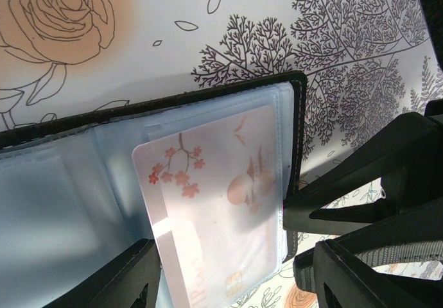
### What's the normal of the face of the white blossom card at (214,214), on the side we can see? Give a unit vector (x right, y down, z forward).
[0.55, 0.31, -0.78]

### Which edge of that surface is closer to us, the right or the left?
The left edge

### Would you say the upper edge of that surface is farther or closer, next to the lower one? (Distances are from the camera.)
Closer

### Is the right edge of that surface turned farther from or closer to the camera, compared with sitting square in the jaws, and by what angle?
Farther from the camera by 36°

